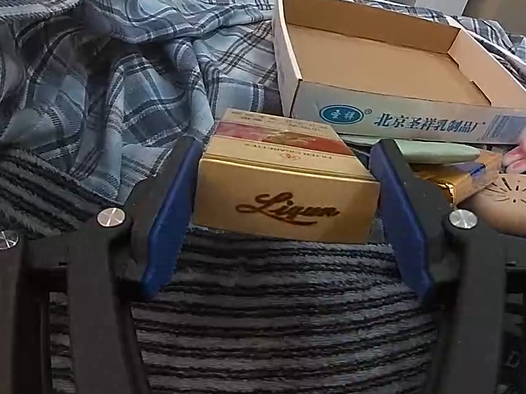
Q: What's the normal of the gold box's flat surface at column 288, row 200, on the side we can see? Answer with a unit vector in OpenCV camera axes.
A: x=-0.05, y=0.45, z=-0.89
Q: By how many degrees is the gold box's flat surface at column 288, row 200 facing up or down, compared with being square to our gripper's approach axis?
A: up by 11 deg
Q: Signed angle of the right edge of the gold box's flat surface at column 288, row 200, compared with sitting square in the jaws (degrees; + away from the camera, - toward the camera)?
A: 0
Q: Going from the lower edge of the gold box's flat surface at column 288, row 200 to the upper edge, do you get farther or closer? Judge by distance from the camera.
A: closer
